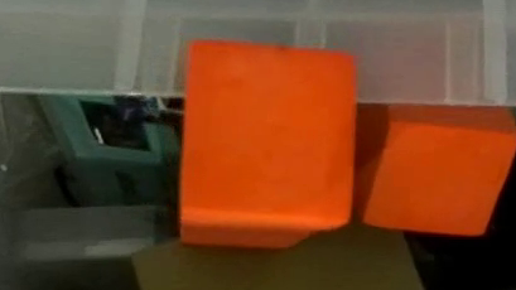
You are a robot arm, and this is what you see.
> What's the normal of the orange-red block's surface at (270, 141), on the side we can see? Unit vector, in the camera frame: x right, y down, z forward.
x=0.03, y=-0.15, z=-0.99
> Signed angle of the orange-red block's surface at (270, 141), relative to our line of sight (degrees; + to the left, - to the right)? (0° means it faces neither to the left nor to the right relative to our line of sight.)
-3
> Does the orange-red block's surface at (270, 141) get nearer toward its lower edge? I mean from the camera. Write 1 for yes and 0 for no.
1
